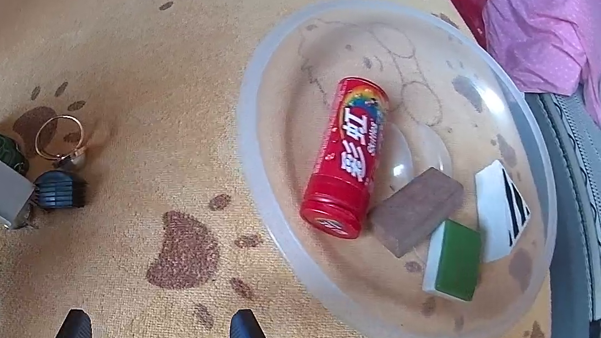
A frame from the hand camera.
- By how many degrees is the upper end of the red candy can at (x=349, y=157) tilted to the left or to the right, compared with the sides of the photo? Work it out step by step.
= Ends: upper (x=366, y=79); lower (x=326, y=234)
Result: Right by 14 deg
